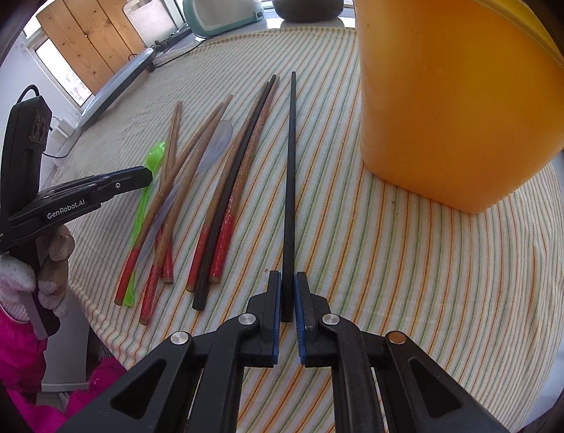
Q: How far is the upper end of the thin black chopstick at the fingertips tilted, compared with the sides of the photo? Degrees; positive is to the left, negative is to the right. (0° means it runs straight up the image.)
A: -2
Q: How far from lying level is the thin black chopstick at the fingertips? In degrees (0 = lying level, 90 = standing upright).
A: 1 degree
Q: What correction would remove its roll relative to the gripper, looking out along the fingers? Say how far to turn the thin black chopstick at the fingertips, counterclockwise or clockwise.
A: turn it 3 degrees CCW
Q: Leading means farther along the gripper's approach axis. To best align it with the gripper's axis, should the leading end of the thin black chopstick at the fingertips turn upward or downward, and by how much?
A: turn it 52 degrees down
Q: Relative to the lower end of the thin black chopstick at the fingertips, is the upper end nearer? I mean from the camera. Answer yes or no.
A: no
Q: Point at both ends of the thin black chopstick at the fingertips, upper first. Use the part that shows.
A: (293, 72) and (286, 322)
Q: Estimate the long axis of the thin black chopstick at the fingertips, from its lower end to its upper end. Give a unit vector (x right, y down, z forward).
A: x=0.04, y=-0.92, z=0.40
